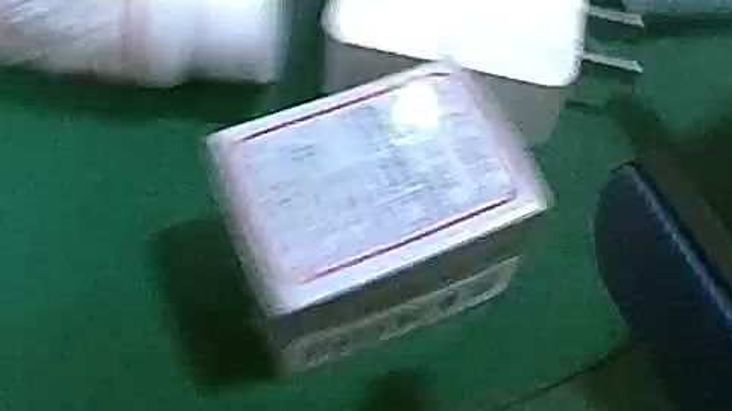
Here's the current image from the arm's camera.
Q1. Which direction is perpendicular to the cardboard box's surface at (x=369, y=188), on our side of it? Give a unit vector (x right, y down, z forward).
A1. (0.04, -0.42, -0.91)

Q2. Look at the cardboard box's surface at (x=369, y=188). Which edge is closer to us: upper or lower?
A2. the lower edge

